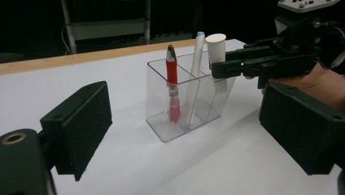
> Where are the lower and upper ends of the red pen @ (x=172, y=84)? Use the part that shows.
(x=175, y=122) and (x=170, y=45)
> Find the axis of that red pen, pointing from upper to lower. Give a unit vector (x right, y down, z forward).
[0.05, 0.78, 0.62]
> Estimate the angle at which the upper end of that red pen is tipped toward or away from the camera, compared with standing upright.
toward the camera by 3 degrees
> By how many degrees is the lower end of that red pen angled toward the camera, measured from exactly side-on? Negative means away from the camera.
-36
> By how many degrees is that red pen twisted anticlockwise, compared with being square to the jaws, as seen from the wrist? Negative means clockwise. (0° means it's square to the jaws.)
3
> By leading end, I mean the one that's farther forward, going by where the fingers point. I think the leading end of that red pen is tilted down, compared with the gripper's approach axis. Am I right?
yes
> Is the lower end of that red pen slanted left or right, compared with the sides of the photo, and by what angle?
right by 4 degrees
